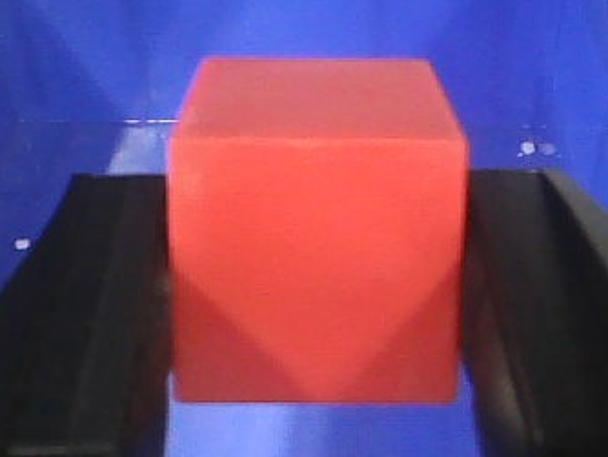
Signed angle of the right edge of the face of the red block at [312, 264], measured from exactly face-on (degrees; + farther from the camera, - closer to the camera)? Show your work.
Normal (right, down, forward): [0.02, 0.50, -0.87]
Result: 2
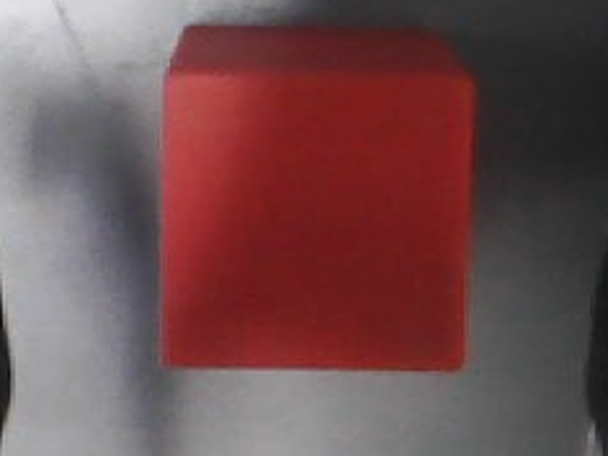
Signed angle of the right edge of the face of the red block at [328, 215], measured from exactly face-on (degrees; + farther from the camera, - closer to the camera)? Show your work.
Normal (right, down, forward): [-0.02, 0.27, -0.96]
Result: 0
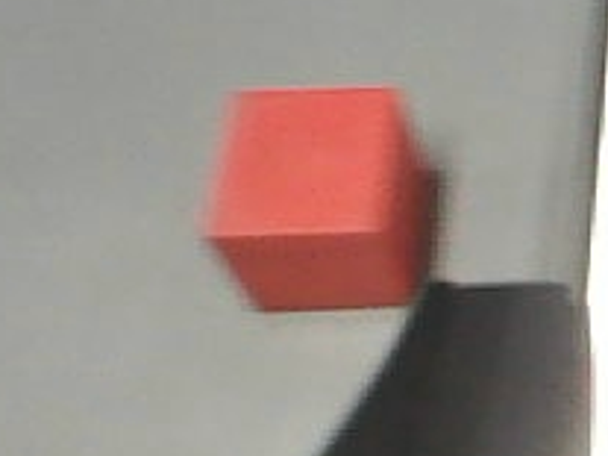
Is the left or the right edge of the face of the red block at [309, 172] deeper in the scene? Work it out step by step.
Normal (right, down, forward): [-0.19, -0.47, -0.86]
Result: left
